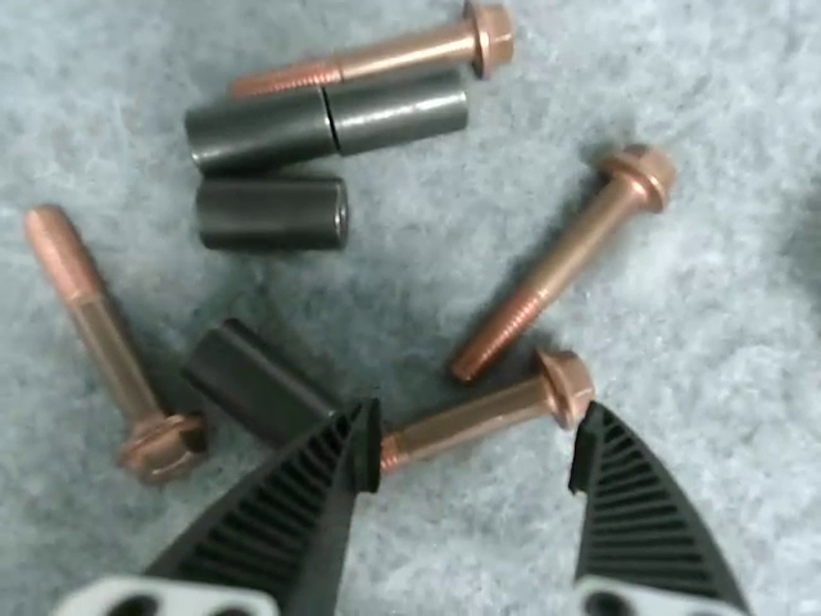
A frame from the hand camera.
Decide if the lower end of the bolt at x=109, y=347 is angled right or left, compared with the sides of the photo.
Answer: Right.
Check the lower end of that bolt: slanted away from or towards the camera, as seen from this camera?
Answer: Towards.
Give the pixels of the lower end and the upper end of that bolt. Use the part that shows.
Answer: x=175, y=478 and x=38, y=206
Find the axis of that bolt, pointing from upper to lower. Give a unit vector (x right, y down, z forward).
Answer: x=0.54, y=0.80, z=-0.27
